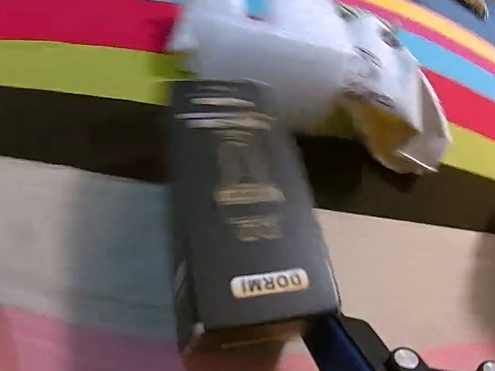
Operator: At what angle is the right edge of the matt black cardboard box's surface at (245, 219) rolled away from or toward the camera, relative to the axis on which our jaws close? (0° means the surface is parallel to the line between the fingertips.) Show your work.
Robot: Normal (right, down, forward): [0.26, -0.54, -0.80]
Line between the fingertips: [0.96, 0.01, 0.29]
Result: Away from the camera by 1°.
